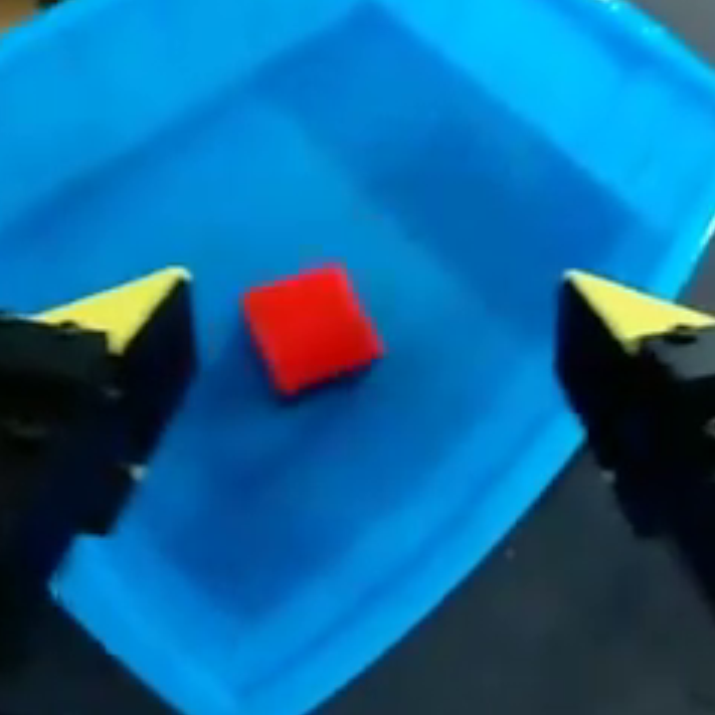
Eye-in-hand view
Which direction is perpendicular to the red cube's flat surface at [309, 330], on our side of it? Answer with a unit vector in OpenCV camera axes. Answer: (0.13, -0.24, -0.96)
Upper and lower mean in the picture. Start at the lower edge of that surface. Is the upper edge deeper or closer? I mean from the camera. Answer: Deeper.
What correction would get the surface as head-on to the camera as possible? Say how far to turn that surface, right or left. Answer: Turn it 4 degrees left.
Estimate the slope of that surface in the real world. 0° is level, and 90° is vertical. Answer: 2 degrees.
